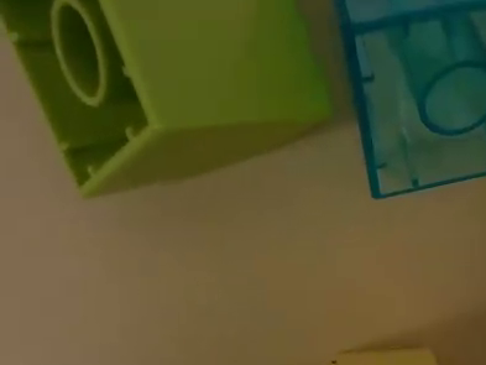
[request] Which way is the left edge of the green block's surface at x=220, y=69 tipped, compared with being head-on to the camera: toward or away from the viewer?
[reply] Toward.
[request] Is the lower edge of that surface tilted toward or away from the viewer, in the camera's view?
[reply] Toward.
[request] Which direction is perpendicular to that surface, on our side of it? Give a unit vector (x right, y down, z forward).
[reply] [0.53, -0.15, -0.84]
